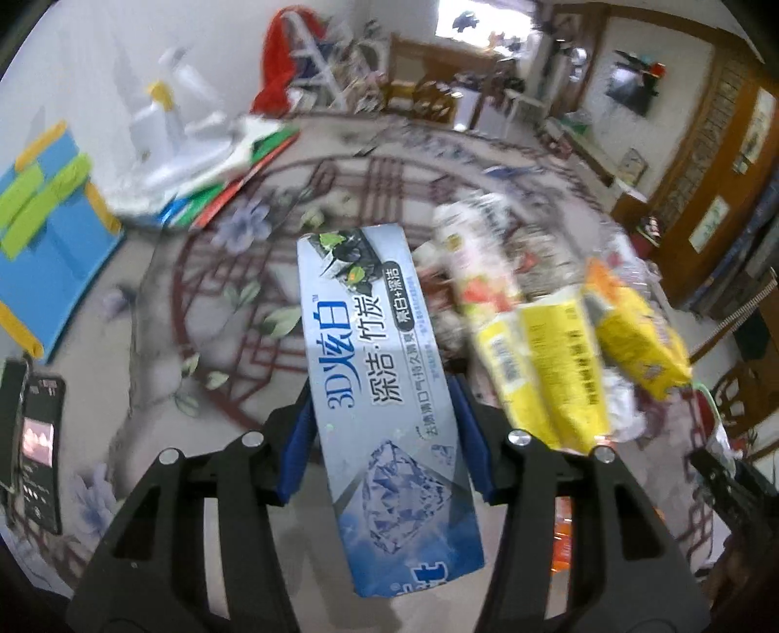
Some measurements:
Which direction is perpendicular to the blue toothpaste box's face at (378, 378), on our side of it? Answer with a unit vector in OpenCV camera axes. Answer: x=0.16, y=-0.36, z=-0.92
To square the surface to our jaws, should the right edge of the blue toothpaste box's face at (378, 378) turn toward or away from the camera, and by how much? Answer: turn it 8° toward the camera
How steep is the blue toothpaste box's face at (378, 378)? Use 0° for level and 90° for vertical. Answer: 14°
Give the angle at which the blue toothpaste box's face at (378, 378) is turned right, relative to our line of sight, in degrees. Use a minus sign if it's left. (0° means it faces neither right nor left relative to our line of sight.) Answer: 7
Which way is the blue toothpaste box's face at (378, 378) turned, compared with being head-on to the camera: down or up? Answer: up
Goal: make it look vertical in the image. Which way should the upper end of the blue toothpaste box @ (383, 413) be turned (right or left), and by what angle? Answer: turn it 11° right
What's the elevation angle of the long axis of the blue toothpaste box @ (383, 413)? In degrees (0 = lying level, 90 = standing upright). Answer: 12°
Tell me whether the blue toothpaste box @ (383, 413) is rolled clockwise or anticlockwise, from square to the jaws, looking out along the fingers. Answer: anticlockwise
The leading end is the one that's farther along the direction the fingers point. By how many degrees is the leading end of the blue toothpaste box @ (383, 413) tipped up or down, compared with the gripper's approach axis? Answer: 51° up
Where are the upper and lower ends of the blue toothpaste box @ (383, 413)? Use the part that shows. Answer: (352, 227) and (420, 592)
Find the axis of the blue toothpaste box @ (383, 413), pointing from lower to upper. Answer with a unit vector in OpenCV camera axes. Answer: x=-0.18, y=-0.92, z=0.35
